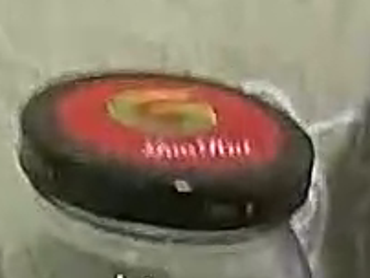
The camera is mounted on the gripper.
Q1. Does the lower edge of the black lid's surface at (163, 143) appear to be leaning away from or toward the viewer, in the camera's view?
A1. toward

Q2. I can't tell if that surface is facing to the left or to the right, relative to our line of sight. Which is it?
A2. right

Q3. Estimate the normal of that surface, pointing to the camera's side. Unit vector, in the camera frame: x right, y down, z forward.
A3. [0.12, -0.89, -0.43]

